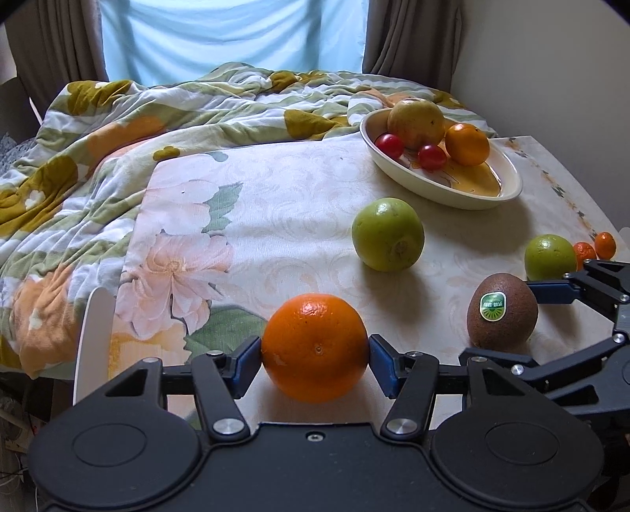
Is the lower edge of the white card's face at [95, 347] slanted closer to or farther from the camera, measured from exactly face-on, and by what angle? Closer by 5 deg.
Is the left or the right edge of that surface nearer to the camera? Left.
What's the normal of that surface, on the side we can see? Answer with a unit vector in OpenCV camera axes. x=0.98, y=-0.09, z=0.18
